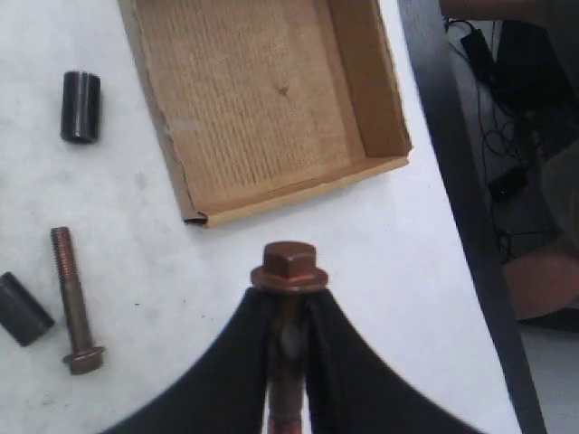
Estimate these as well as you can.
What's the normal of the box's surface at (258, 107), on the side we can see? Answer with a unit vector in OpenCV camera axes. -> (0.48, -0.02, -0.88)
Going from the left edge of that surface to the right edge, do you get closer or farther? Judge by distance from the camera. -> Farther
